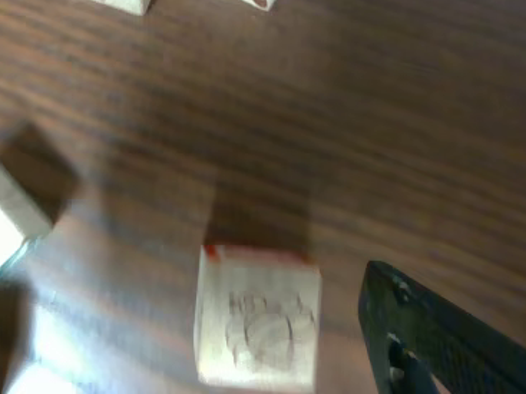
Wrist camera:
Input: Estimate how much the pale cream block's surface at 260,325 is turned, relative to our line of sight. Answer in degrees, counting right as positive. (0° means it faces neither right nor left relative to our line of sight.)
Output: 11
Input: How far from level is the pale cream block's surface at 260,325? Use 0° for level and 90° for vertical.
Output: 1°.
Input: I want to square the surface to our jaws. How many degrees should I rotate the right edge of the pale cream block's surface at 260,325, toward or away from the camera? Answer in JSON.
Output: {"turn": "away", "degrees": 1}
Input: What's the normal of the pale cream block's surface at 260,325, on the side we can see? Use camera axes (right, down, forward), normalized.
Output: x=0.20, y=0.02, z=-0.98
